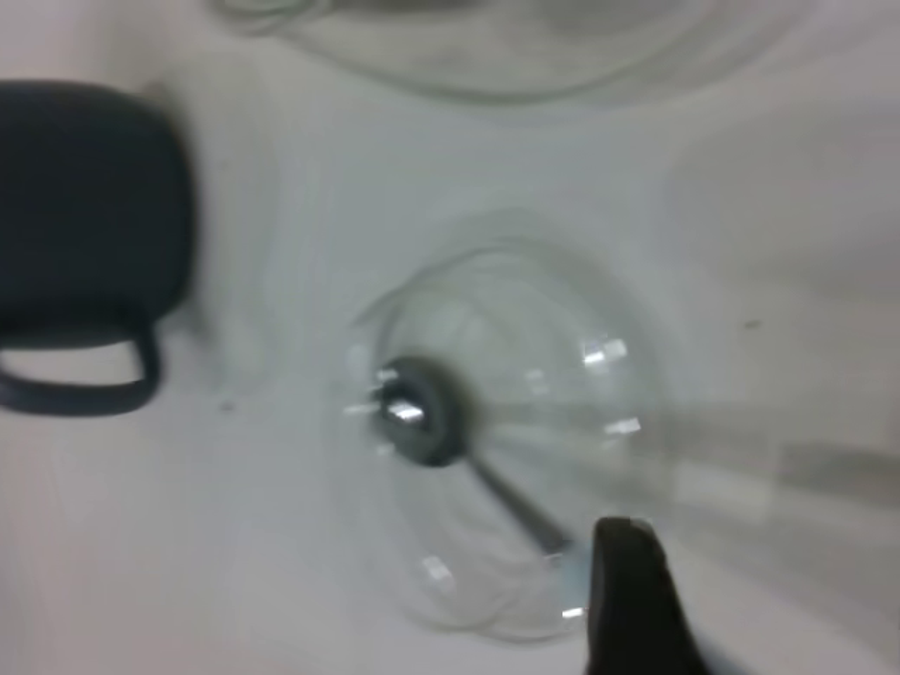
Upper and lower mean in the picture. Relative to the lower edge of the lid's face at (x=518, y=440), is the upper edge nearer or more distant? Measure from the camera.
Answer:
nearer
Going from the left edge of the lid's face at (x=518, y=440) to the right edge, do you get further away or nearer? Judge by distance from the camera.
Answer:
nearer
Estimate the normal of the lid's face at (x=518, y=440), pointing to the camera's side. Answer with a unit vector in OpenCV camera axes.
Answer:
x=-0.73, y=0.08, z=-0.68
